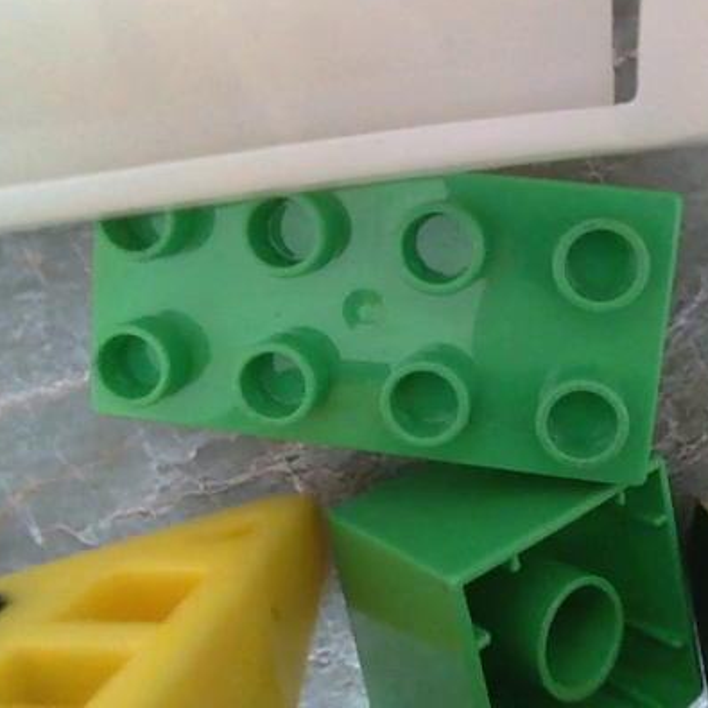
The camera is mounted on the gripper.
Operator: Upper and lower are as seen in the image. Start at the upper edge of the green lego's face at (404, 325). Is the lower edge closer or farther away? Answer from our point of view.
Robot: Farther away.
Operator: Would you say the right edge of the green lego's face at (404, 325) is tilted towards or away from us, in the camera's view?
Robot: Towards us.
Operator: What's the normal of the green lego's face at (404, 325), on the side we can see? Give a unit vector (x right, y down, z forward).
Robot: [-0.30, 0.21, -0.93]
